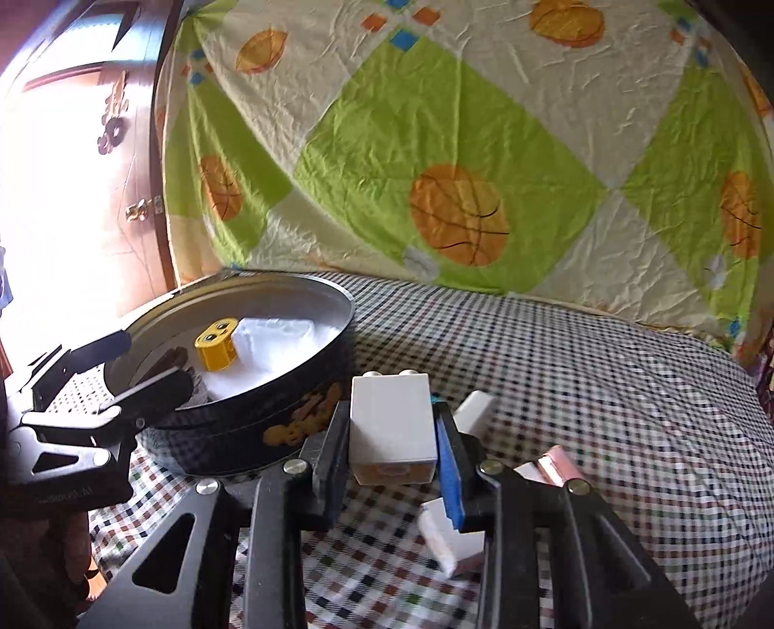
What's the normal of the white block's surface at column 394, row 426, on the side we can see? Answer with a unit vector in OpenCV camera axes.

(-0.04, -0.73, -0.69)

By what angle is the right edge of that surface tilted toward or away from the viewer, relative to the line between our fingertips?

toward by 2 degrees

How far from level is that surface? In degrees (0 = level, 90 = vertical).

18 degrees

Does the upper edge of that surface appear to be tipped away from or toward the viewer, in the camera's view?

away

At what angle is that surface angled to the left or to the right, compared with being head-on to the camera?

left by 2 degrees

